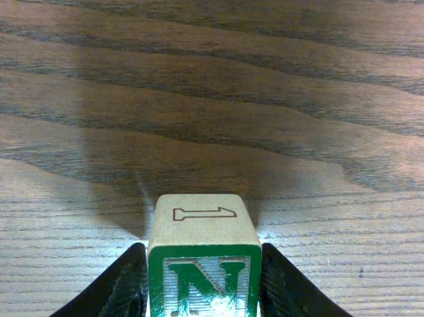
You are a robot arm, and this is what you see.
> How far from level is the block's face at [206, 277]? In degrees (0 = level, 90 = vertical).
3 deg
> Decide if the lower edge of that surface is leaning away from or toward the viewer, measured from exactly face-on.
away
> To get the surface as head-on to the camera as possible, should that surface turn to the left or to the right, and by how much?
turn it 8 deg left
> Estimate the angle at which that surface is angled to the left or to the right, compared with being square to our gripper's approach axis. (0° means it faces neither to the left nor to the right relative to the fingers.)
5 deg right
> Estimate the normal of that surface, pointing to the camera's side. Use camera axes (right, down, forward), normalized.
[0.13, 0.25, -0.96]
